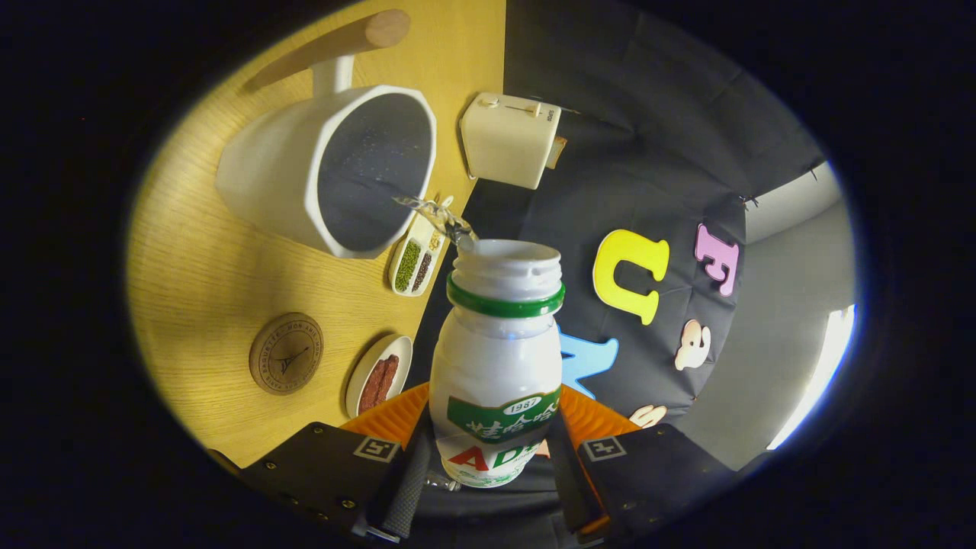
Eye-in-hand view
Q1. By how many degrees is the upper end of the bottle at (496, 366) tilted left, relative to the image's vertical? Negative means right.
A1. -6

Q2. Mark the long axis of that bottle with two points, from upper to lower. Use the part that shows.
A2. (508, 240) and (482, 487)

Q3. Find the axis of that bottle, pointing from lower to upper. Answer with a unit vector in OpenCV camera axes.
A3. x=0.07, y=-1.00, z=-0.06

